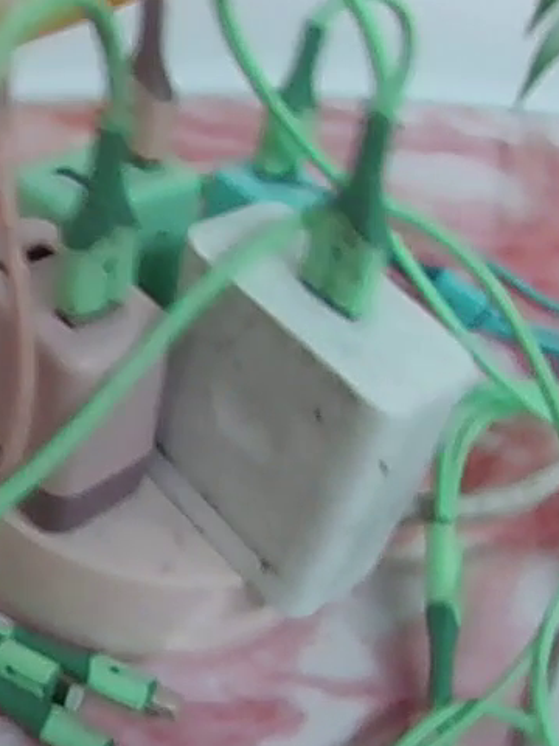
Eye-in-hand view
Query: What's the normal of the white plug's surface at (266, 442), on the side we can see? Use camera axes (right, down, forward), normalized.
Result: (-0.63, 0.32, -0.71)
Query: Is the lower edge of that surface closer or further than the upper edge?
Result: Further.
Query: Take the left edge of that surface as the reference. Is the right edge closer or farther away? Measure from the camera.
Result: Closer.
